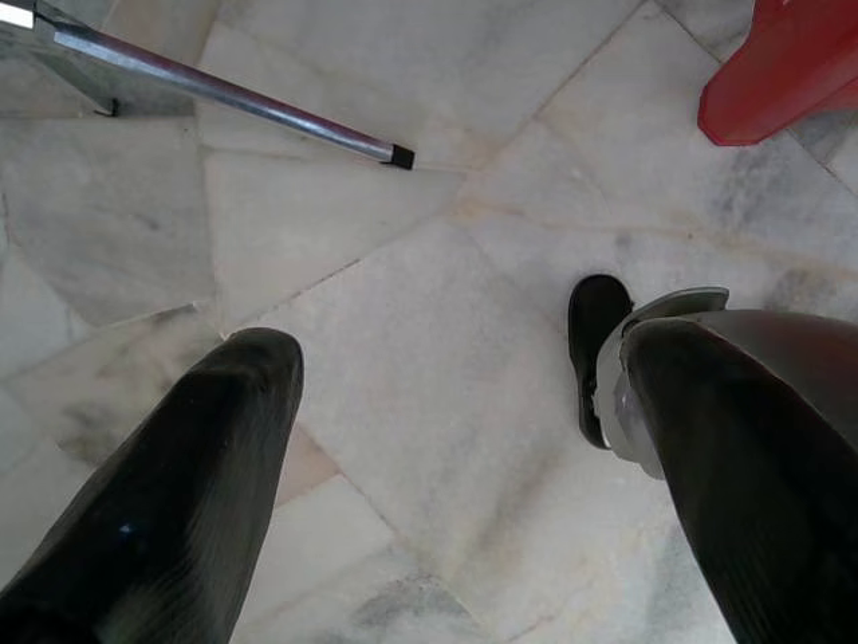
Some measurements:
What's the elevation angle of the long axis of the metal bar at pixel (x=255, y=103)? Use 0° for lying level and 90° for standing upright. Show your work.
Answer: Ends: right (x=413, y=162); left (x=51, y=26)
Axis, left to right (right, down, forward): x=0.67, y=0.04, z=0.74
Up: x=-0.16, y=0.09, z=-0.98
Result: 56 deg
